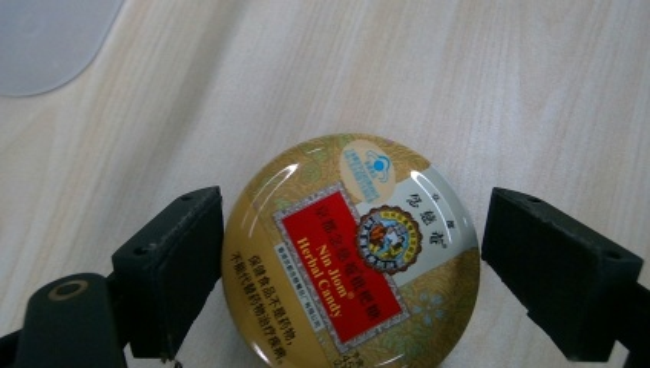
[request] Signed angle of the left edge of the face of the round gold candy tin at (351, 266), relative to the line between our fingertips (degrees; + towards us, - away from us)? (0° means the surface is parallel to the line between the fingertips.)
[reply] 0
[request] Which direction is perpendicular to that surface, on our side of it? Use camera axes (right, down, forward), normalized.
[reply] [0.01, -0.16, -0.99]
